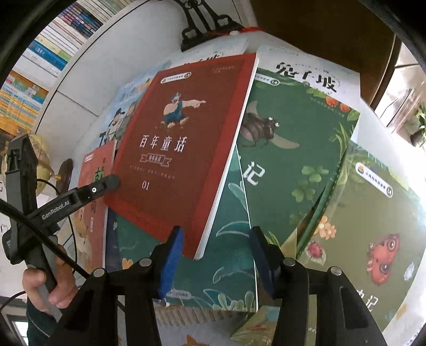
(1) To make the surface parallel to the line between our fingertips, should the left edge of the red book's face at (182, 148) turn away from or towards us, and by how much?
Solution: Turn it 23° towards us
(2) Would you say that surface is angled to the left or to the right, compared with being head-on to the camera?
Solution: To the left
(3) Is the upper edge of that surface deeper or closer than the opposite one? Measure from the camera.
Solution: Deeper
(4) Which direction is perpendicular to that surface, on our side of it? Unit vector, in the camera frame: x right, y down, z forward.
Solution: [-0.40, -0.27, -0.88]
